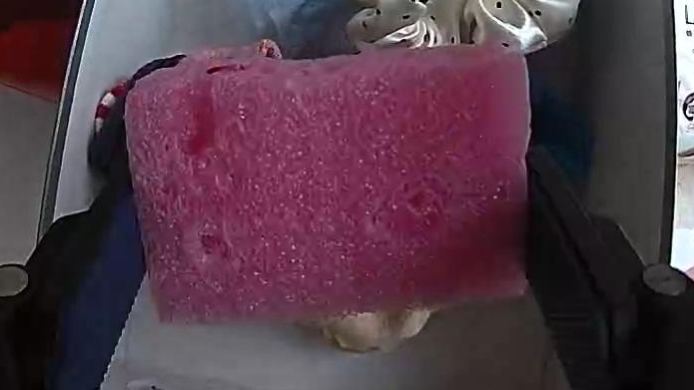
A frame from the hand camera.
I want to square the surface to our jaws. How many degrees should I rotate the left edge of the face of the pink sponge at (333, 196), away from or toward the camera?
0 deg

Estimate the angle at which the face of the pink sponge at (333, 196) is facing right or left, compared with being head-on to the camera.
0 deg

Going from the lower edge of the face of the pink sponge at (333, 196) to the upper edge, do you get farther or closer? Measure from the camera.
closer

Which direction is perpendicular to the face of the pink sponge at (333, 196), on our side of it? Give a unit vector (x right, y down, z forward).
x=0.03, y=0.29, z=-0.96

